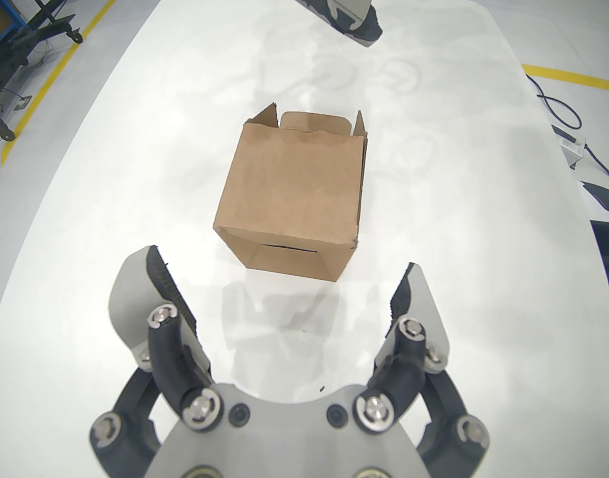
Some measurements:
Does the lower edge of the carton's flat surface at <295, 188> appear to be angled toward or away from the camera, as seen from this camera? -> toward the camera
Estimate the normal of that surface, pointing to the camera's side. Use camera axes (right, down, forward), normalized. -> [0.02, -0.39, -0.92]
